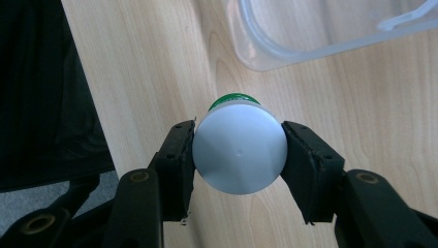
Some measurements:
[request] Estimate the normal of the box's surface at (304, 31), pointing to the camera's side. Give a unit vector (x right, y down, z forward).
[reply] (0.05, 0.10, -0.99)
